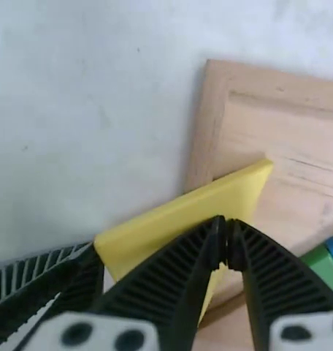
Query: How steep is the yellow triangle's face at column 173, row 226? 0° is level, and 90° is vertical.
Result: 20 degrees
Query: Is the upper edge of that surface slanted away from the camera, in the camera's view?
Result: no
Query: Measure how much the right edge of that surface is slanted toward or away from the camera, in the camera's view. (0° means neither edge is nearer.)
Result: 7 degrees away
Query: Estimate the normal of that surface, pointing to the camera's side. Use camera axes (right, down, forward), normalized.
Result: (0.08, 0.39, -0.92)
